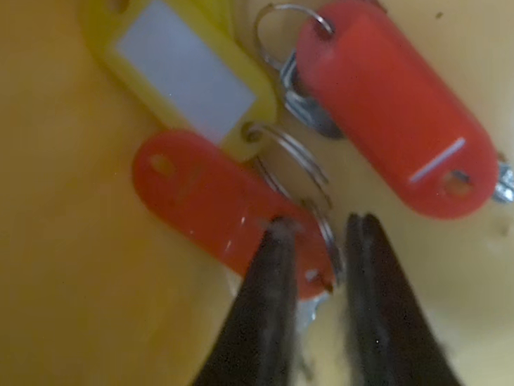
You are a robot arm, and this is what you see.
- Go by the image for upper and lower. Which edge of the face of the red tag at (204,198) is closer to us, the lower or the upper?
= The upper edge.
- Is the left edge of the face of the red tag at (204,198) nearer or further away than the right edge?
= Further away.
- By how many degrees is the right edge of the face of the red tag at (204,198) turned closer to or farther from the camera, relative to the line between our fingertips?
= 7° closer to the camera.
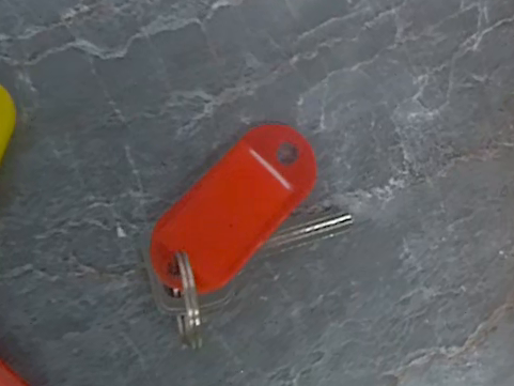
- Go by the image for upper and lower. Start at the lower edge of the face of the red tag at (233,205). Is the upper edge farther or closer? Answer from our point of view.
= Farther.
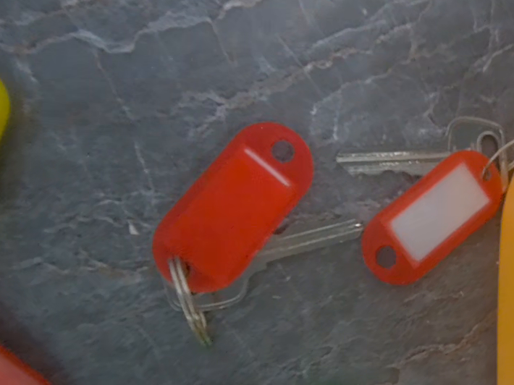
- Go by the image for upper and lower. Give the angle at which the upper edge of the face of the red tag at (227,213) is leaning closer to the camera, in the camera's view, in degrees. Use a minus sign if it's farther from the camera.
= -6
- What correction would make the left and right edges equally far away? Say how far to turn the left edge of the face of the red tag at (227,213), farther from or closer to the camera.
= Turn it 6° closer to the camera.
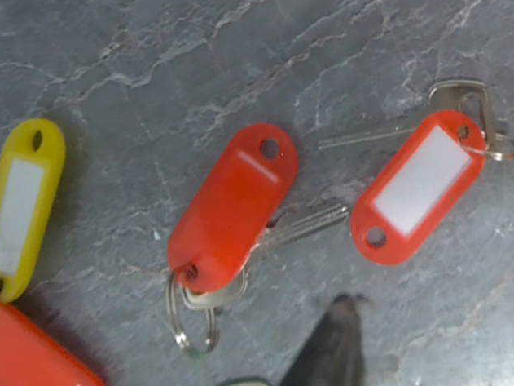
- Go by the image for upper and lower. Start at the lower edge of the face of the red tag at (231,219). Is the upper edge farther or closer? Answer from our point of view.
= Closer.
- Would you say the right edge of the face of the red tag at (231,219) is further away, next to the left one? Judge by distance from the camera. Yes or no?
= No.
